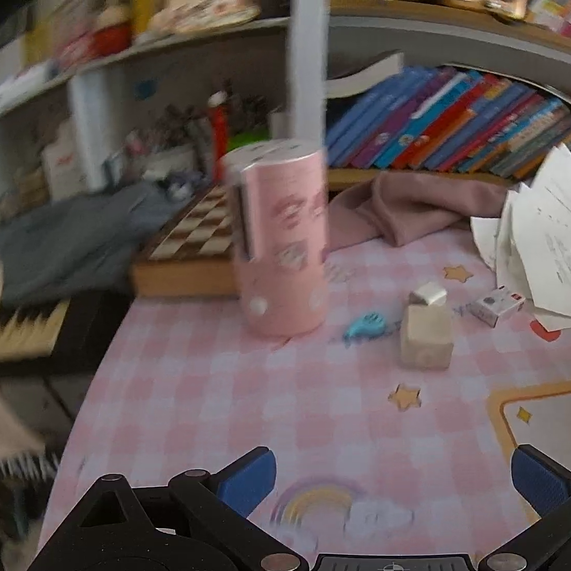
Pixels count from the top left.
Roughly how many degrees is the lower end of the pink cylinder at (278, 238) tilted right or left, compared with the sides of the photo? 2° right
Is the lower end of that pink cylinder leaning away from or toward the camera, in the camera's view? away from the camera
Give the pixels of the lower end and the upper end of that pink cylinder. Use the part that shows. (285, 337) and (276, 139)
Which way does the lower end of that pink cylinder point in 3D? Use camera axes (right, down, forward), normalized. x=0.06, y=0.85, z=0.53
